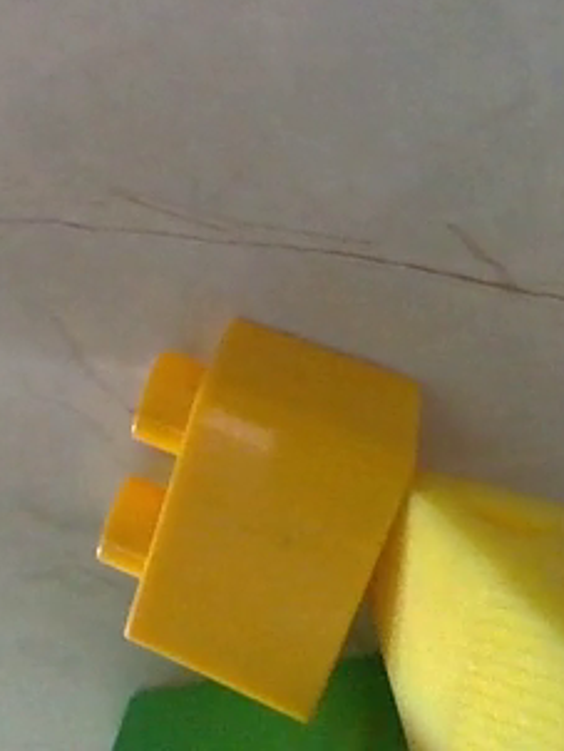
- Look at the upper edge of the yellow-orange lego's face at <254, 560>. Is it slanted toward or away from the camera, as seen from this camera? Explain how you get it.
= Normal (right, down, forward): [-0.12, 0.44, -0.89]
Result: toward
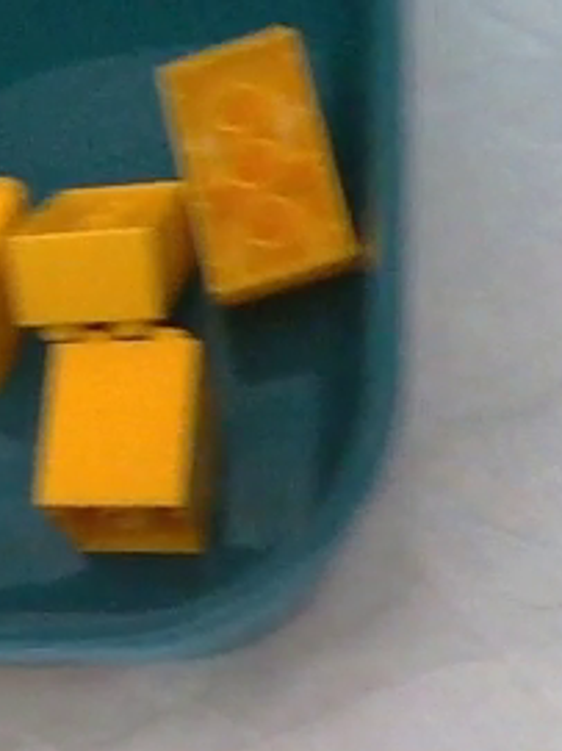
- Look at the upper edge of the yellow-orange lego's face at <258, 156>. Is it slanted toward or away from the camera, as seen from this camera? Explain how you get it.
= Normal (right, down, forward): [-0.15, -0.44, -0.89]
Result: away
